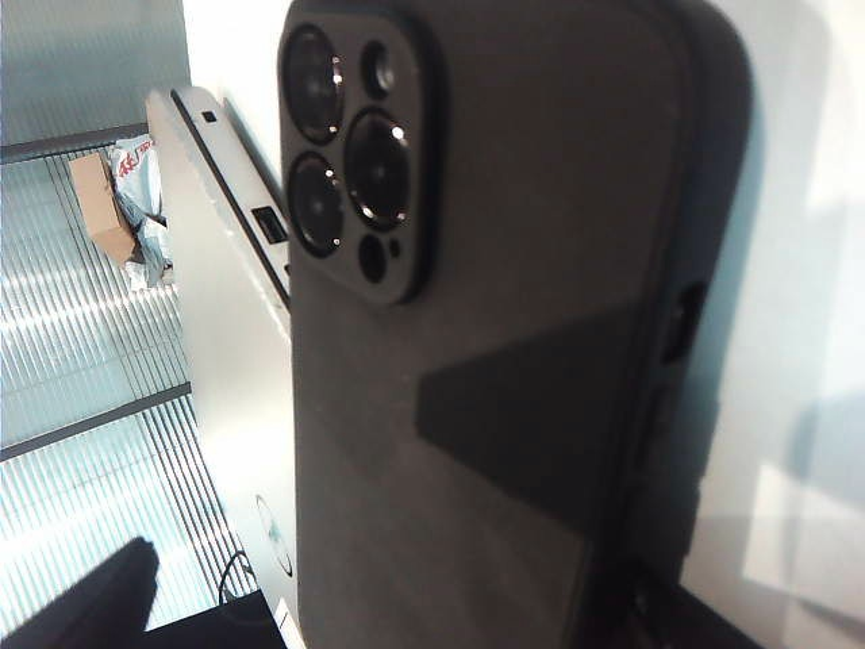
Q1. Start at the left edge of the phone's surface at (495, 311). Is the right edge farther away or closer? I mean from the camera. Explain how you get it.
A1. Normal (right, down, forward): (-0.77, 0.26, -0.58)
Result: closer

